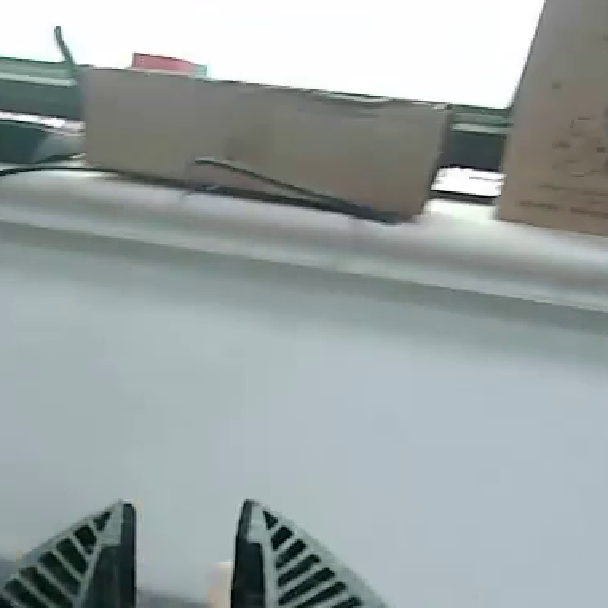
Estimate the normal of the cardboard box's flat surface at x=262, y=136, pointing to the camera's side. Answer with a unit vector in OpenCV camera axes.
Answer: (-0.17, 0.32, -0.93)
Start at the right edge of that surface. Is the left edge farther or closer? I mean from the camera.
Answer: Farther
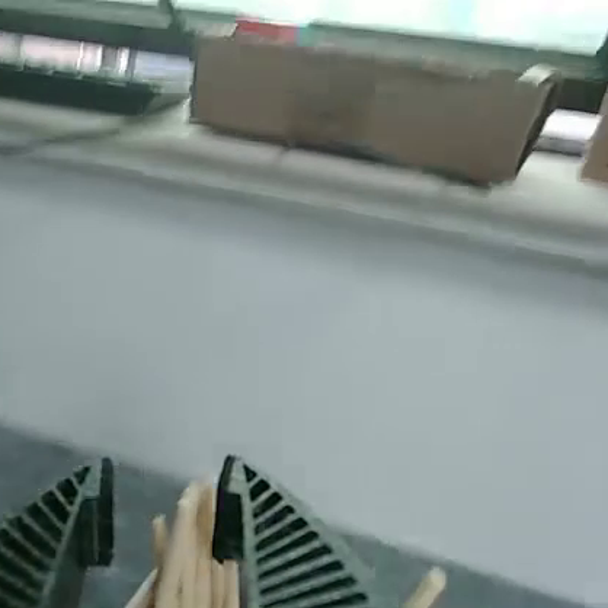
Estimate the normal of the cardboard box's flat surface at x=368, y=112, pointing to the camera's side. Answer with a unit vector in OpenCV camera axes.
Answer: (-0.26, 0.41, -0.87)
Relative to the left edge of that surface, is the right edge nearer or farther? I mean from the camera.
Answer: Nearer
